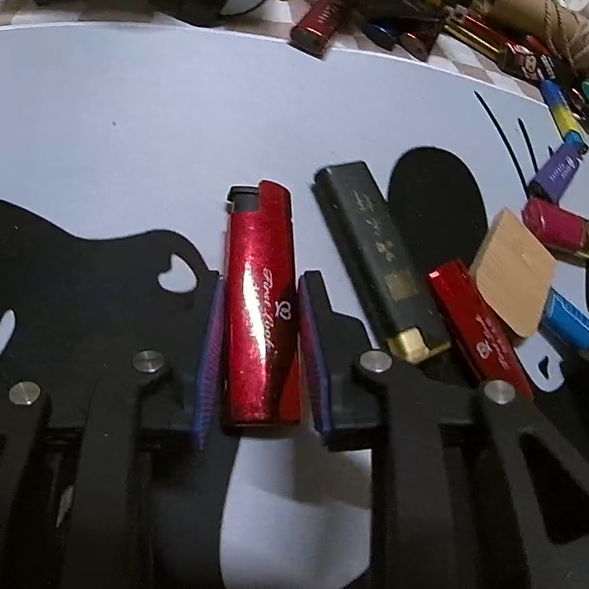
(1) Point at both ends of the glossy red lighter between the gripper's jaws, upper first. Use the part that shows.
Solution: [260, 181] and [265, 427]
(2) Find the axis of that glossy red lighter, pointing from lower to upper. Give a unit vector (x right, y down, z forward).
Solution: x=-0.05, y=-0.95, z=0.32
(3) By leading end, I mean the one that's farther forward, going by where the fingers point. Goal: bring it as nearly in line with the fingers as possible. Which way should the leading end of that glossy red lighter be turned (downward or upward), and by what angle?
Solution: turn it down by 40°
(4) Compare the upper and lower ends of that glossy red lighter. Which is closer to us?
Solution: lower
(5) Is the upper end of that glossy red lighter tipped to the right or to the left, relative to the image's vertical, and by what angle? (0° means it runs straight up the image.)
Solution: left by 1°
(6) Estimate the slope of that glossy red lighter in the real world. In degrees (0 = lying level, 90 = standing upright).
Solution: 0°
